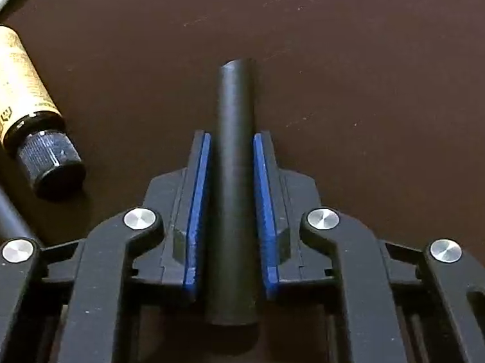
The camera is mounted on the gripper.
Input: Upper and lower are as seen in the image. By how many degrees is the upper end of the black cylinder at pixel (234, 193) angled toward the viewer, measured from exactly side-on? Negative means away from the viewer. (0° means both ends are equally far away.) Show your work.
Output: Ends: upper (236, 59); lower (231, 326)
Axis, lower to upper (right, down, forward): (0.01, -0.93, 0.38)
Result: -23
